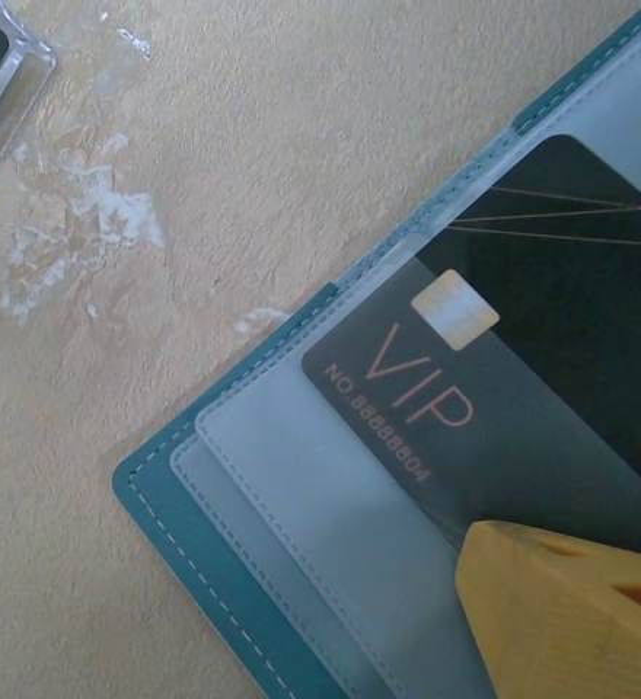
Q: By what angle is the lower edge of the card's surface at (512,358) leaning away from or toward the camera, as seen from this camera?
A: 8 degrees toward
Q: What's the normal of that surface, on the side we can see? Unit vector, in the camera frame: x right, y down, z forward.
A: (0.00, -0.16, -0.99)
